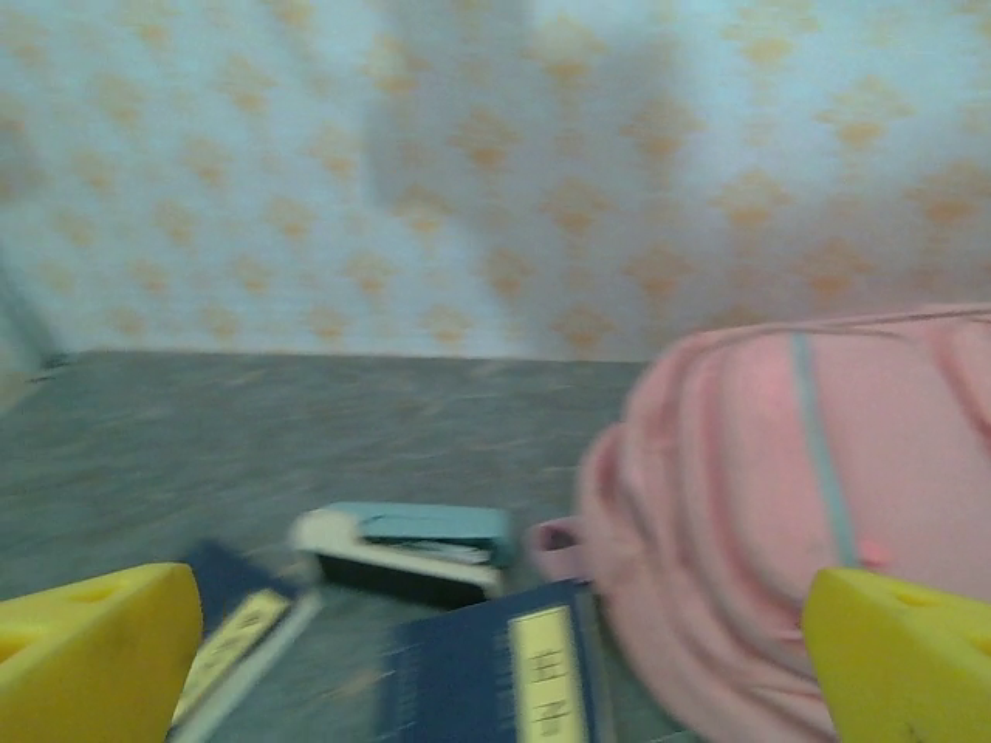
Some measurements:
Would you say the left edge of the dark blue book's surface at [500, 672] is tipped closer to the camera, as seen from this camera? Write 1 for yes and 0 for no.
0
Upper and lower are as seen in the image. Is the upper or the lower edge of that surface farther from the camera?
upper
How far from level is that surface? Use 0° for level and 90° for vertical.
12 degrees
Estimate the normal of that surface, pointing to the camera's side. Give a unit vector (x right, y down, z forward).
(-0.34, -0.73, -0.59)
